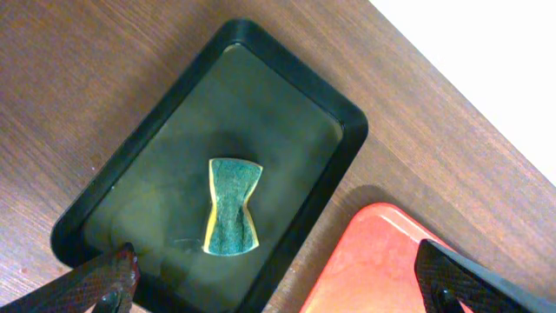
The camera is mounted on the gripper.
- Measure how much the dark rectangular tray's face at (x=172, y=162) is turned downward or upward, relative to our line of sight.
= 5 degrees upward.
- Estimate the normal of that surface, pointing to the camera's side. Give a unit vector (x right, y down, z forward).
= x=0.28, y=-0.10, z=-0.95
